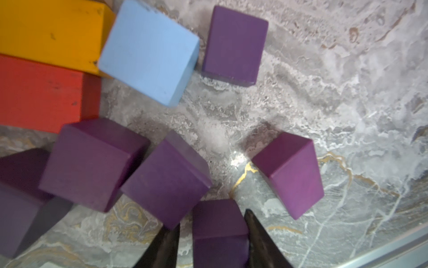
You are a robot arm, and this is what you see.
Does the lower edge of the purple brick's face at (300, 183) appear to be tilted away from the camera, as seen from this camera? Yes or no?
yes
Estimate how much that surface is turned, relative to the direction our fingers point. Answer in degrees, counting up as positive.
-1
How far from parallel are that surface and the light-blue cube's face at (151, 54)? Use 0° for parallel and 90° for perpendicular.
23 degrees
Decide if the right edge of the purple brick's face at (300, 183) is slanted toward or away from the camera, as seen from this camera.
away
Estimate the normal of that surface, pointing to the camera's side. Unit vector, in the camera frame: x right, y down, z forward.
x=0.36, y=0.44, z=-0.82
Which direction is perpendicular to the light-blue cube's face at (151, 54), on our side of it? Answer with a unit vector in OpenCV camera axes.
x=0.12, y=0.17, z=-0.98
